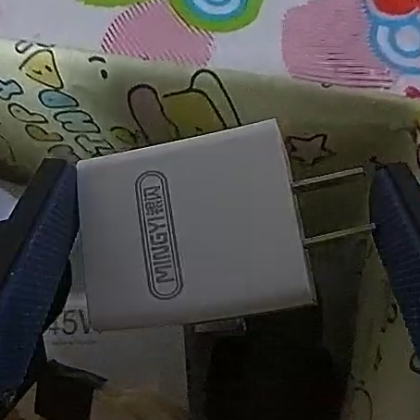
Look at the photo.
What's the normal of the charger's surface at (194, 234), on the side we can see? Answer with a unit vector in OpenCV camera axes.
[-0.19, -0.26, -0.95]
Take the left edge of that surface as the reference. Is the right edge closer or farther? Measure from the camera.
closer
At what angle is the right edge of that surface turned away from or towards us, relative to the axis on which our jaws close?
10 deg towards
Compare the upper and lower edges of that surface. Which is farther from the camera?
upper
